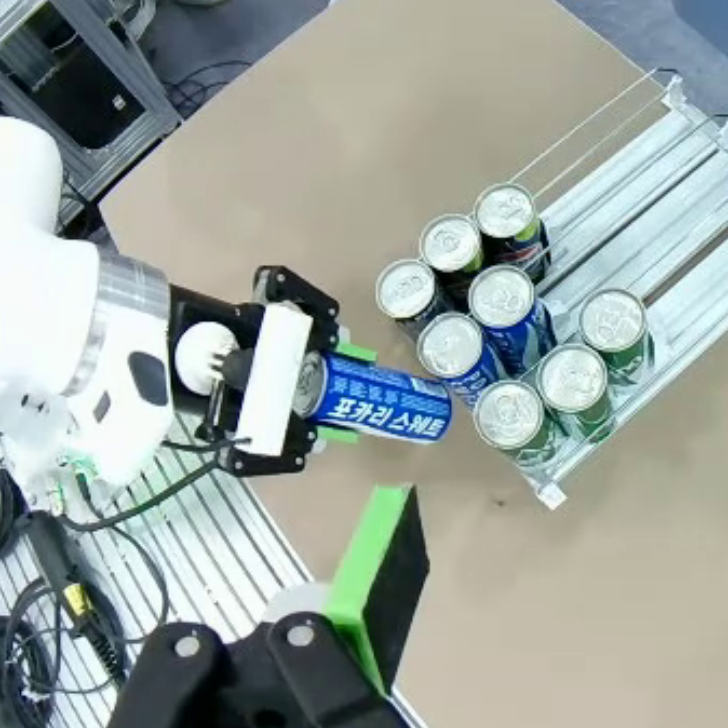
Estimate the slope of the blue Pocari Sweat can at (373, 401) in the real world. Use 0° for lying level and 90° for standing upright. 62 degrees
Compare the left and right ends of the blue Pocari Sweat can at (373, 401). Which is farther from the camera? Right
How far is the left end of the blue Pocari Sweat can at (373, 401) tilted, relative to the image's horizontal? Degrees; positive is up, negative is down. 15
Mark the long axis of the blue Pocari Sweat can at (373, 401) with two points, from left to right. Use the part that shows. (297, 381) and (450, 420)
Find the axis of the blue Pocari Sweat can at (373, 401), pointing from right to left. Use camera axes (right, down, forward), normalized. x=-0.75, y=-0.22, z=-0.62
